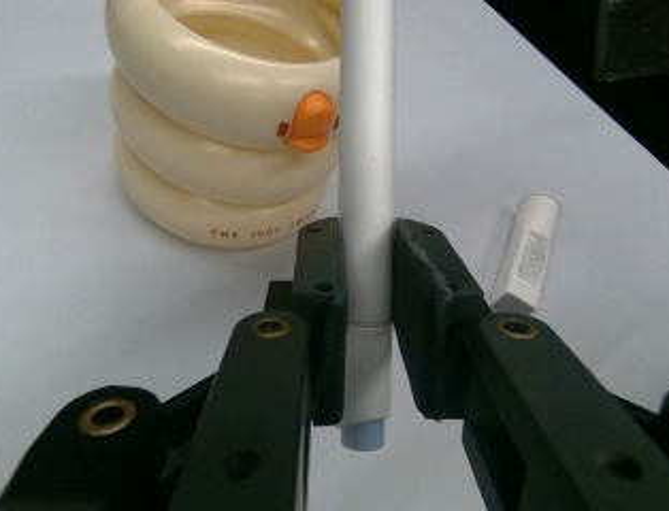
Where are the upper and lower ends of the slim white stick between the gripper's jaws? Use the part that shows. [369, 0] and [366, 450]
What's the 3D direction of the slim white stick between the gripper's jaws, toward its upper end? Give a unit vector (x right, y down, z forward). (0.00, -1.00, -0.09)
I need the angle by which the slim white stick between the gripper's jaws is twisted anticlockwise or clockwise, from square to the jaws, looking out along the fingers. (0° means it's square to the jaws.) 0°
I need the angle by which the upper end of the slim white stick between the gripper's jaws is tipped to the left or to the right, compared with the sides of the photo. 0°
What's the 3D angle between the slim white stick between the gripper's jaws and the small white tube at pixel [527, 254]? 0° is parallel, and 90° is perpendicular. 51°
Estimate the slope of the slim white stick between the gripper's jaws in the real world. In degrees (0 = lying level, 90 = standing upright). 38°
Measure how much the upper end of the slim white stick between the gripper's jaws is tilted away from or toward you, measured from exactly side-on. toward me by 2°
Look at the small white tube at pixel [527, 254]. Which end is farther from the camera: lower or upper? the upper end
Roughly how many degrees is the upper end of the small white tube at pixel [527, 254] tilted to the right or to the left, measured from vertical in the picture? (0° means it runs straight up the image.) to the right by 14°
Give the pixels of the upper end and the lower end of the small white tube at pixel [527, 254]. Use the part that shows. [541, 193] and [512, 314]
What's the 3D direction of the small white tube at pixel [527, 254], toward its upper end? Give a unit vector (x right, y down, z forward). (0.42, -0.69, 0.60)
